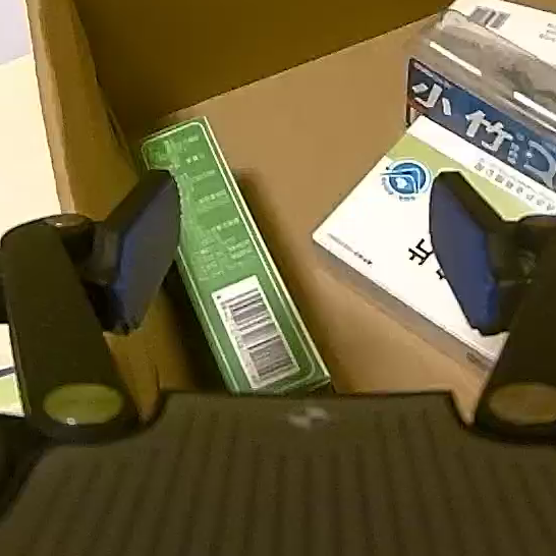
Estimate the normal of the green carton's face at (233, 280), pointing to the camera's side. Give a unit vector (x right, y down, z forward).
x=-0.11, y=-0.38, z=-0.92
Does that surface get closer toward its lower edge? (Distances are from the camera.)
Yes
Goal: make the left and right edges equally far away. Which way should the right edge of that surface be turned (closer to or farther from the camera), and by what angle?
Turn it 10° farther from the camera
